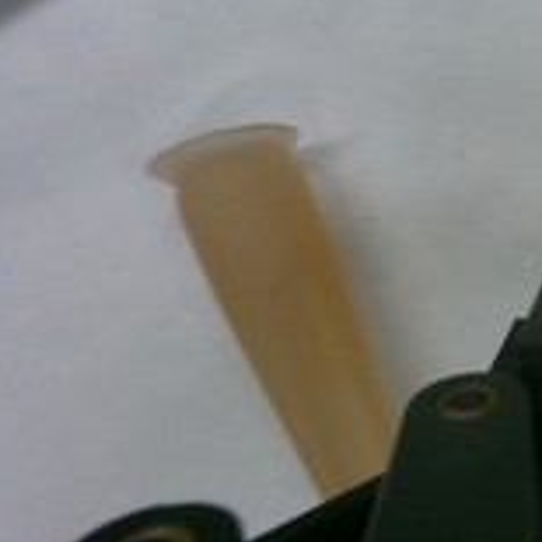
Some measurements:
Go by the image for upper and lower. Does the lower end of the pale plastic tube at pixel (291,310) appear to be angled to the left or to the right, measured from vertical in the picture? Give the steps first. Ends: lower (362,480); upper (219,132)
Result: To the right
